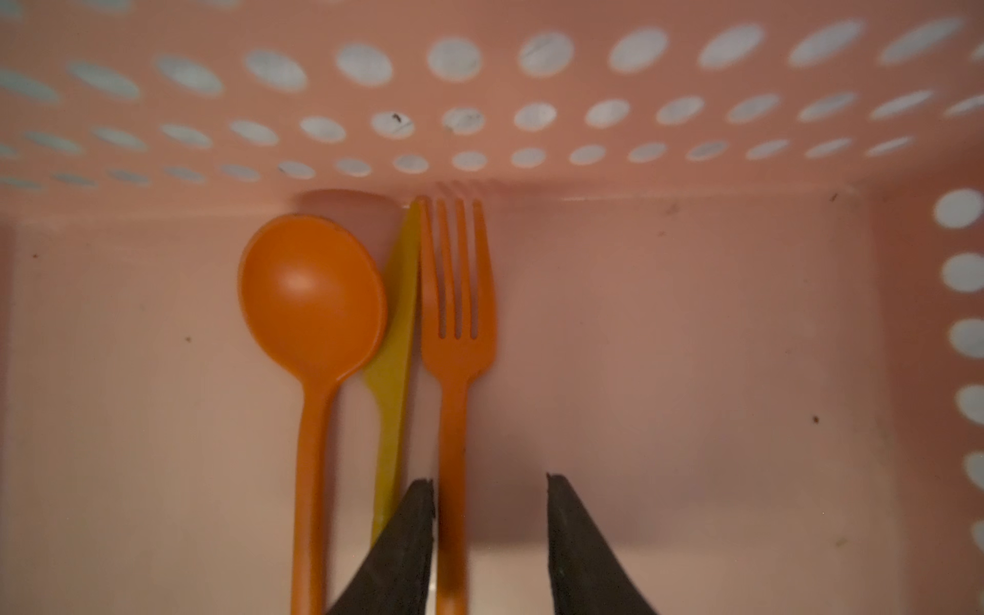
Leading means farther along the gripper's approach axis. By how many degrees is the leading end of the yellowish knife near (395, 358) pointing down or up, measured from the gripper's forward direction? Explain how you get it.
Ends: upper (409, 202); lower (379, 541)
Axis, lower to upper (right, down, forward): (0.08, -1.00, 0.03)
Fingers: (-0.03, -0.47, 0.88)
Result: 60° up
